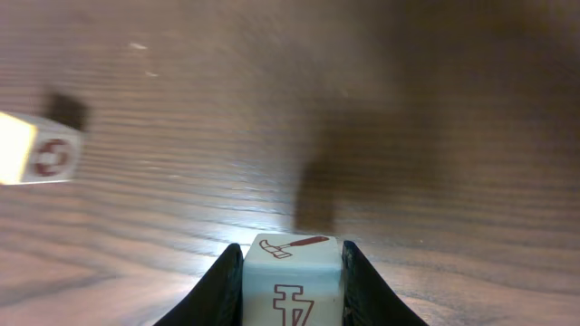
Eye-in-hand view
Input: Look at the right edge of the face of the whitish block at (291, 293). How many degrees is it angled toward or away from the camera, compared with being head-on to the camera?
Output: 1° away
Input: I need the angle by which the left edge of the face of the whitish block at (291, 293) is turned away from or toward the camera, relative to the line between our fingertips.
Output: 0°
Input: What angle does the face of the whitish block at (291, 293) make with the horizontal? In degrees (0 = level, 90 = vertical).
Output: 8°
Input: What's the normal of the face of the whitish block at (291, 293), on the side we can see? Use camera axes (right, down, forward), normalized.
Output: [0.01, -0.04, -1.00]
